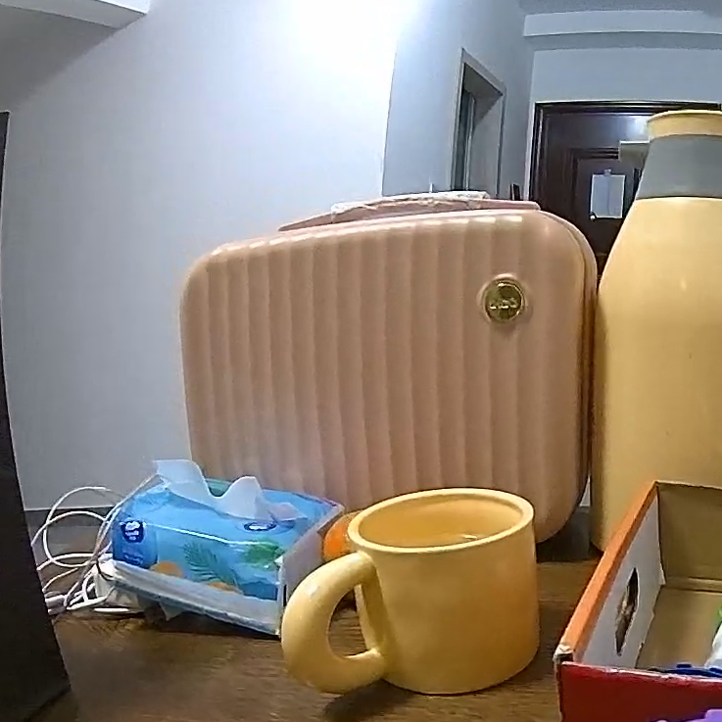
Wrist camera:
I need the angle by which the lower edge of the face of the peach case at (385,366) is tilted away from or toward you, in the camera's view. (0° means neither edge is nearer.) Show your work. Normal (right, down, forward): [-0.38, 0.11, -0.92]
Result: away by 7°
